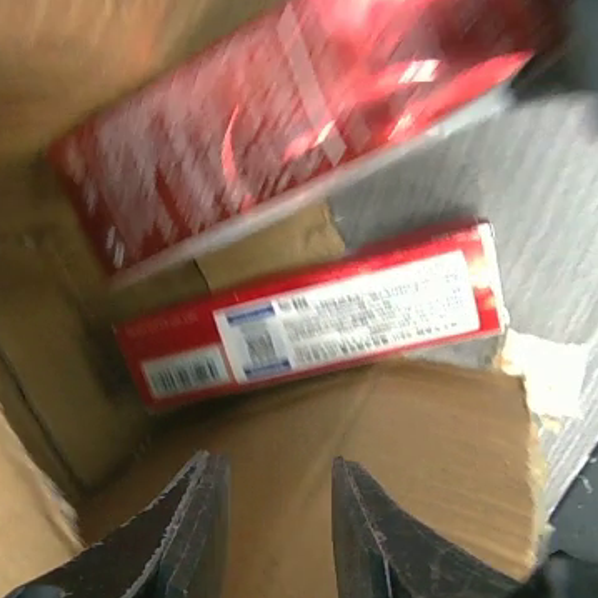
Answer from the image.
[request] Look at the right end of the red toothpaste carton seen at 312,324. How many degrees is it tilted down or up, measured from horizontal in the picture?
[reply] Up by 16°
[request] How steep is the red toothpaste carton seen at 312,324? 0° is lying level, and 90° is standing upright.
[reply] 2°
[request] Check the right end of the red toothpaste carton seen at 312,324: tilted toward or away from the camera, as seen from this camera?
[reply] Toward
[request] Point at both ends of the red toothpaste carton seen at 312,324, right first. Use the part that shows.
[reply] 501,271 and 128,377
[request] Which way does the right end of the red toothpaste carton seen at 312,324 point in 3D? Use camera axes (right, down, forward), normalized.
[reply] [0.91, -0.27, -0.30]
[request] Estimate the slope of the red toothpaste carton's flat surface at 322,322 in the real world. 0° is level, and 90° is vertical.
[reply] 3°
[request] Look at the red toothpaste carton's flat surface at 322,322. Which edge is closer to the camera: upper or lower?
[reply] Upper
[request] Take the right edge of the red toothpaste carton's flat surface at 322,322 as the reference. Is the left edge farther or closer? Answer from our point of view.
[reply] Farther
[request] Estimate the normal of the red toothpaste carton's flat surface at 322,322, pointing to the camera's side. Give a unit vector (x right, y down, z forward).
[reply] [-0.22, 0.29, -0.93]
